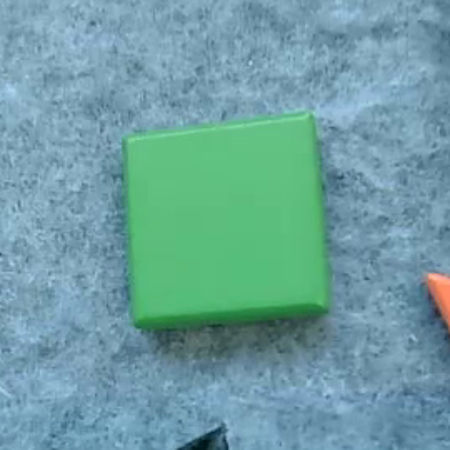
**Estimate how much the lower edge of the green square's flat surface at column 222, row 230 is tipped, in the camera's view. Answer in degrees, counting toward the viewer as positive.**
13

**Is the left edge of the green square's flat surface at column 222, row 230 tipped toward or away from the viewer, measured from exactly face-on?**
away

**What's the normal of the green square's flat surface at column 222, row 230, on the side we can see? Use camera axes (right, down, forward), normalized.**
[-0.20, -0.23, -0.95]

